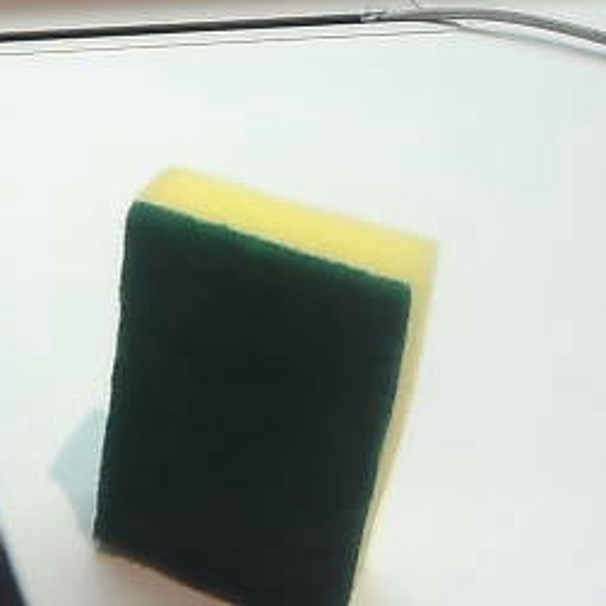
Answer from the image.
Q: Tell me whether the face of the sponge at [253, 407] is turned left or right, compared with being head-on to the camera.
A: Left.
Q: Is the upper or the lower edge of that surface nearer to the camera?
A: Upper.
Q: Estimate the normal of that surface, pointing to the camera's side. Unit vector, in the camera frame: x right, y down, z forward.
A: [-0.27, 0.42, -0.86]
